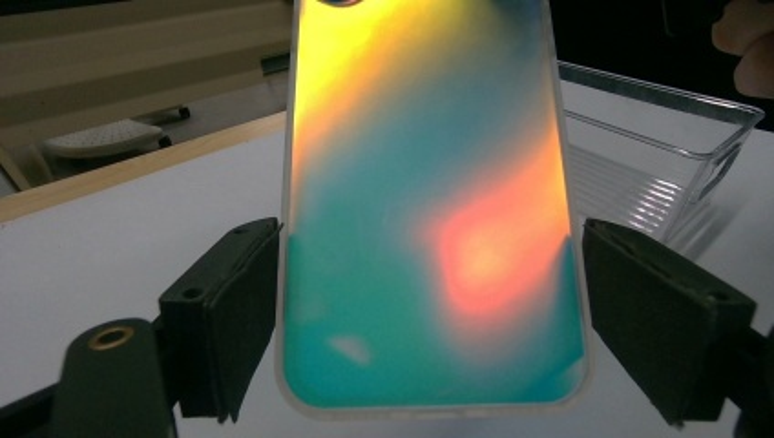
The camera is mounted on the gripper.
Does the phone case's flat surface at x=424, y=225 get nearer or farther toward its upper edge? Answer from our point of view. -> Farther.
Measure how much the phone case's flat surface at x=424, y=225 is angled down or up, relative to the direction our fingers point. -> Up by 33 degrees.
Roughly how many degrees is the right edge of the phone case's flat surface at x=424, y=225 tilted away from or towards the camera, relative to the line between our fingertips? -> Towards by 3 degrees.
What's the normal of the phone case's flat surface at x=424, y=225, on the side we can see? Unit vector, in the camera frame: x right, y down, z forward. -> [-0.04, -0.27, -0.96]
